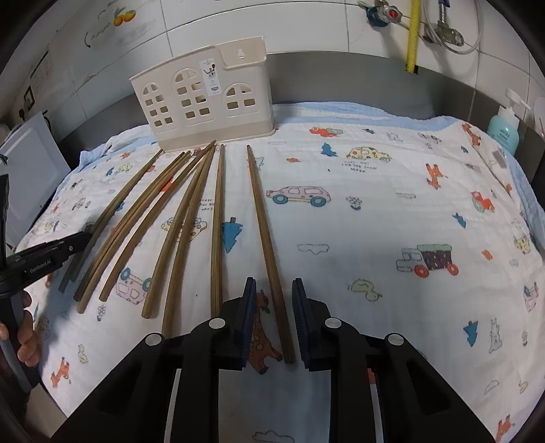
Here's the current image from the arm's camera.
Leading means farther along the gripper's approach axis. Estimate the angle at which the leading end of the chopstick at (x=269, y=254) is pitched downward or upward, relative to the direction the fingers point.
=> Up by 36 degrees
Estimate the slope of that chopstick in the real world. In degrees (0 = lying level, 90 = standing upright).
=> 1 degree
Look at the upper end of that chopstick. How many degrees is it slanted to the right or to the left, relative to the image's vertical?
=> Left by 11 degrees
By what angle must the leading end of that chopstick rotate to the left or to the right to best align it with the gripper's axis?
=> Turn it right by 12 degrees
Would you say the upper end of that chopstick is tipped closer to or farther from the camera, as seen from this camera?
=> Farther
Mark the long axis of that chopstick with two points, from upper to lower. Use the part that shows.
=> (x=248, y=144) and (x=291, y=363)
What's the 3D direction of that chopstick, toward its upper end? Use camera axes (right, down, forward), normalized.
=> (-0.17, -0.73, 0.66)
